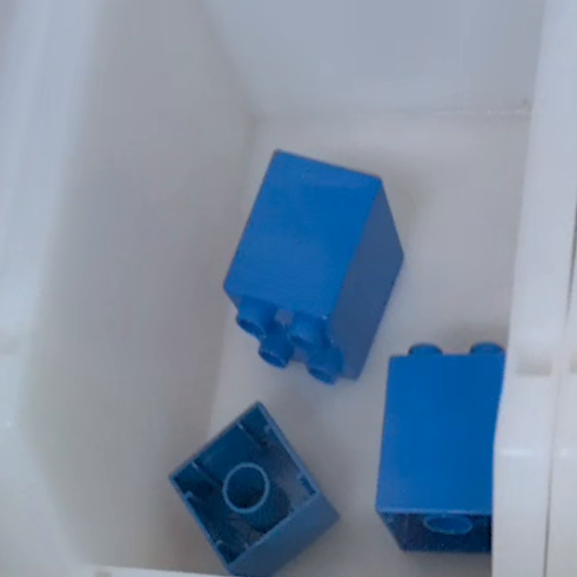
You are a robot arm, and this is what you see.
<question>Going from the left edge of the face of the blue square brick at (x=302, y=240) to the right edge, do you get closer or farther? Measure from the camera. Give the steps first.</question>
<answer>Normal (right, down, forward): [-0.31, -0.51, -0.80]
Result: closer</answer>
